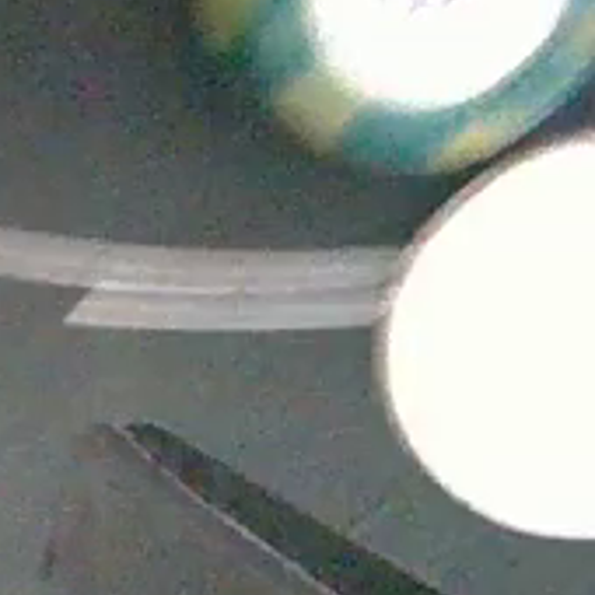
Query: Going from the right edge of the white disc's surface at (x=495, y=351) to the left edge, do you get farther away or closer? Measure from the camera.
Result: Closer
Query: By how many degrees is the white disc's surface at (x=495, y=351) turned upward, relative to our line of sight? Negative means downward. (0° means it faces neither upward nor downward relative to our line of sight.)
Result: -19
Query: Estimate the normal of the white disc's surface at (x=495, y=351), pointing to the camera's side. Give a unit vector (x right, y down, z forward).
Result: x=0.41, y=0.26, z=-0.87
